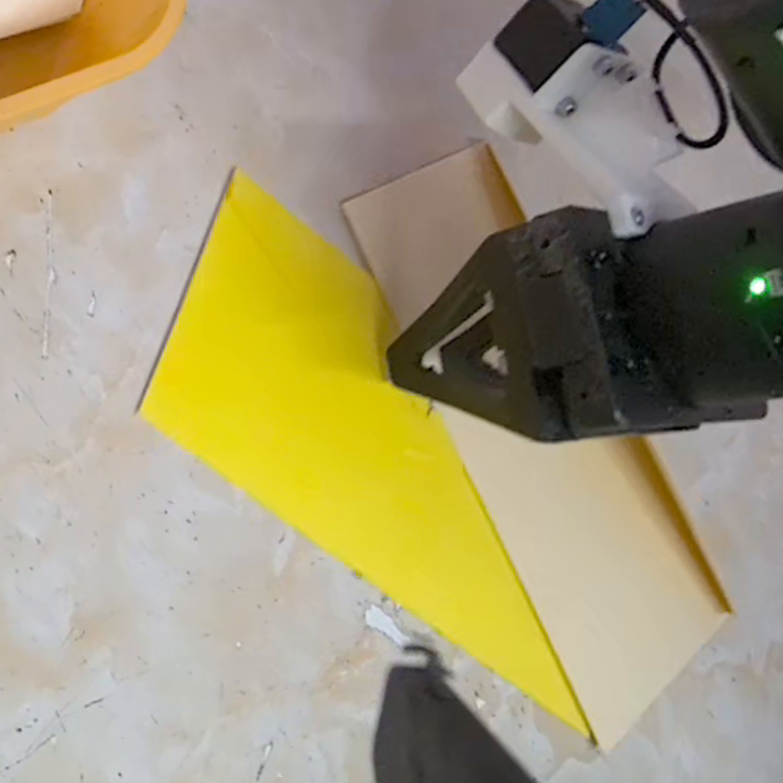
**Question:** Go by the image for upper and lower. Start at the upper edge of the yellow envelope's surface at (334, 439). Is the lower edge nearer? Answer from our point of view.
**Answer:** yes

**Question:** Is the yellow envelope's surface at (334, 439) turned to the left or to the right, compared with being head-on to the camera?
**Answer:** to the right

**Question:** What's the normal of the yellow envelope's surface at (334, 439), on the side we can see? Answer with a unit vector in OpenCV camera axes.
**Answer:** [0.69, -0.21, -0.70]

